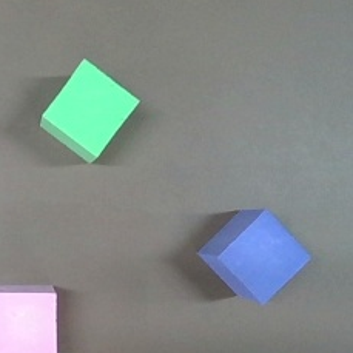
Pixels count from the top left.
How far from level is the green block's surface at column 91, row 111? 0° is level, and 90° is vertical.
2 deg.
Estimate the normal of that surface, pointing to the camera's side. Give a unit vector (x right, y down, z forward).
[0.28, -0.04, -0.96]
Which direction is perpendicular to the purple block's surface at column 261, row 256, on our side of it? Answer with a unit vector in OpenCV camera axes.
[0.23, -0.07, -0.97]
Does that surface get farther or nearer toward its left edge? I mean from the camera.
Nearer.
